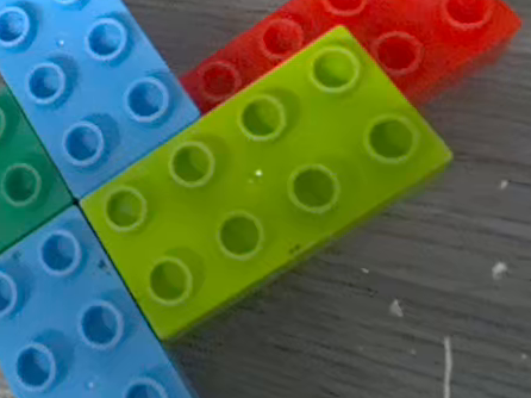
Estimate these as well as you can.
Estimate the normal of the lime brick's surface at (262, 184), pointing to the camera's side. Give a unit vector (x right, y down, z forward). [0.03, -0.14, -0.99]
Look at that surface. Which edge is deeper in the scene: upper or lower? Upper.
